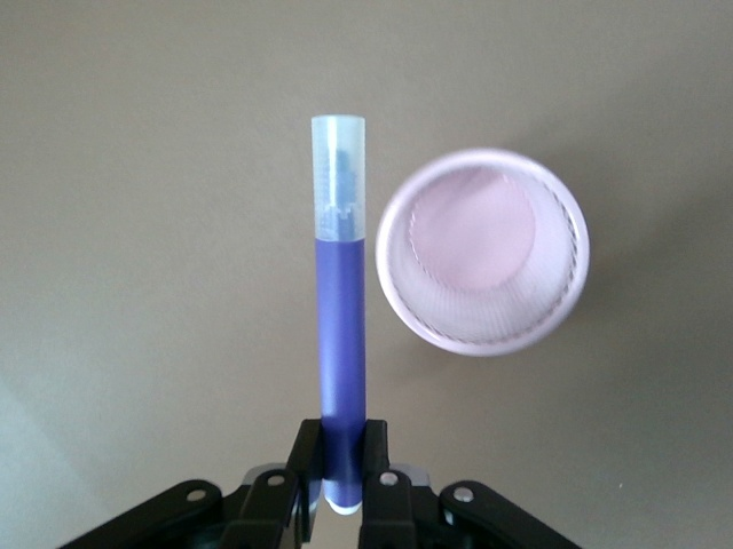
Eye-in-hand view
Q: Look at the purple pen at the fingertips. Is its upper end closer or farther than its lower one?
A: closer
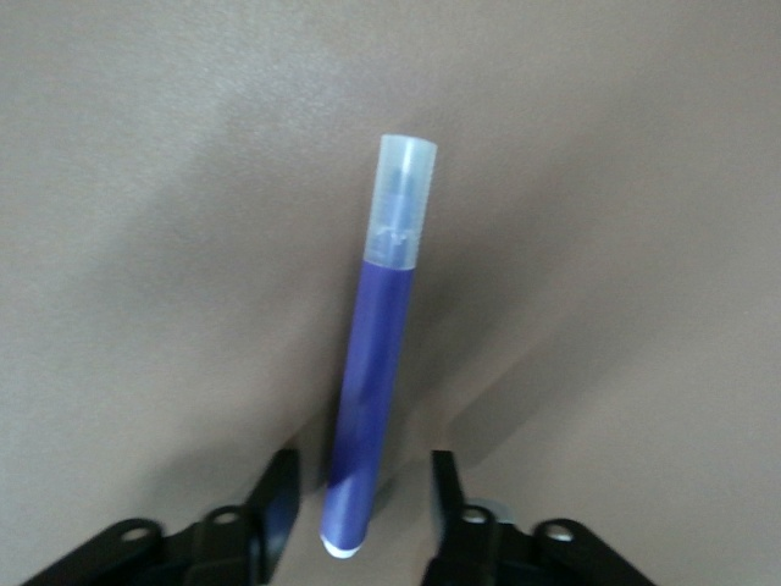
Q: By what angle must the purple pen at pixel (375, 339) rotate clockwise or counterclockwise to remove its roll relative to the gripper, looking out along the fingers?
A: turn it 11° CCW
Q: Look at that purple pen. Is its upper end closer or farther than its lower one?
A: closer
